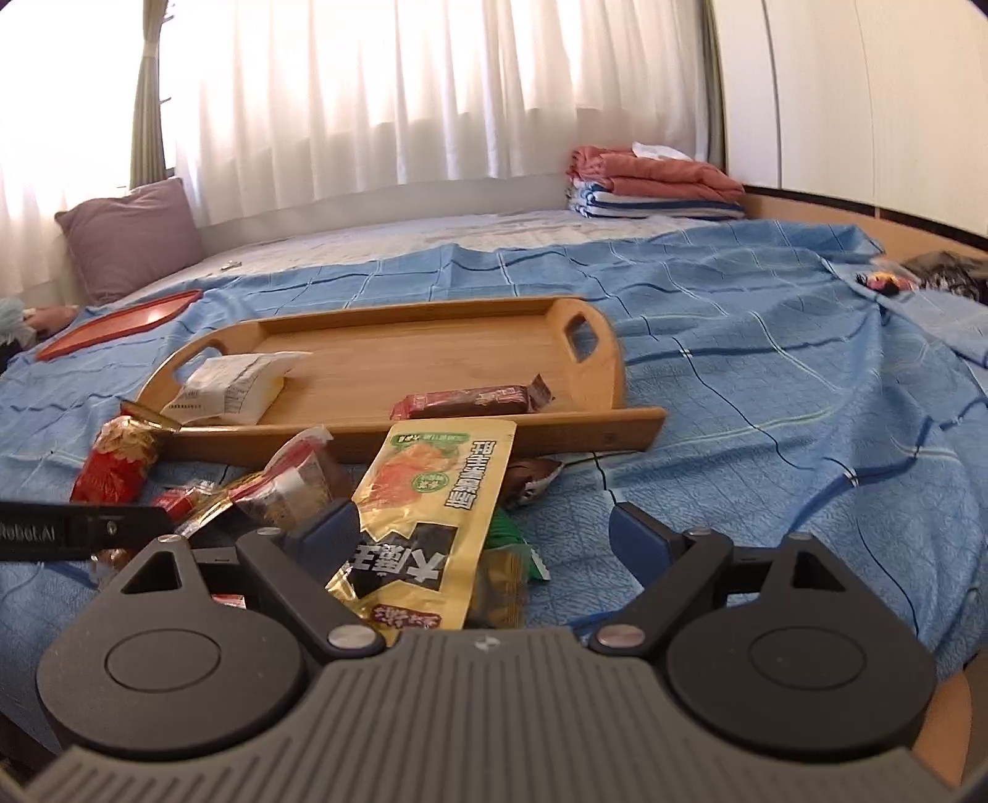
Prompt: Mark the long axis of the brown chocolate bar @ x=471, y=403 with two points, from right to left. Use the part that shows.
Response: x=552, y=396 and x=389, y=409

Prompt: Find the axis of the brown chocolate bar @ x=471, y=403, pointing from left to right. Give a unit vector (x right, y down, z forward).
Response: (0.99, -0.08, 0.07)

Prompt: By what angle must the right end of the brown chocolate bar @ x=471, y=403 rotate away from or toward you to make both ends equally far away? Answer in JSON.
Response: {"turn": "toward", "degrees": 1}

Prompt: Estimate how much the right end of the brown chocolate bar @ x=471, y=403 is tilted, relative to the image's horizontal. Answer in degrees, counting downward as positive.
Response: -4

